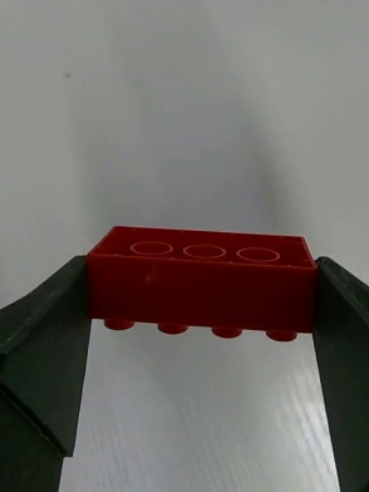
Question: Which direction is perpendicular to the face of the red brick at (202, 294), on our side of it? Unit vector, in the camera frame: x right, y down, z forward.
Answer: [-0.11, 0.29, -0.95]

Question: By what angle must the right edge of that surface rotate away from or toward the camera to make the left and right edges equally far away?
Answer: Turn it 5 deg away from the camera

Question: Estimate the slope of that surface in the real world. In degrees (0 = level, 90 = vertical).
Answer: 21 deg

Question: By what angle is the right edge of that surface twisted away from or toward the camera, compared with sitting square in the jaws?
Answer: 4 deg toward

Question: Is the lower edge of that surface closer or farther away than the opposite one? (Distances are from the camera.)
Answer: Farther away

